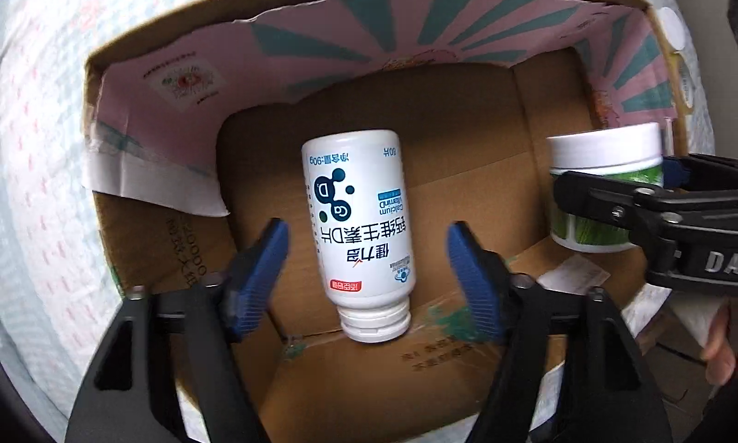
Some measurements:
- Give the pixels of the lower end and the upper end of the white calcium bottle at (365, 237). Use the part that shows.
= (377, 342) and (355, 131)
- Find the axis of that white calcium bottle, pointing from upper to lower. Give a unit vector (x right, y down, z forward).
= x=0.09, y=0.97, z=0.23
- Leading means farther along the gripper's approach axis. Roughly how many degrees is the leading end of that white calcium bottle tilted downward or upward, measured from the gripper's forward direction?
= 74 deg upward
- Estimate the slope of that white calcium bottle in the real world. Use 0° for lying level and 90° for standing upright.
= 1 deg
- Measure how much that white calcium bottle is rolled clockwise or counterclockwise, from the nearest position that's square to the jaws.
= 6 deg counterclockwise
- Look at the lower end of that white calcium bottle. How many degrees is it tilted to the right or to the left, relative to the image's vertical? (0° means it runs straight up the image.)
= 6 deg to the right
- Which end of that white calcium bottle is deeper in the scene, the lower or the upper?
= the lower end
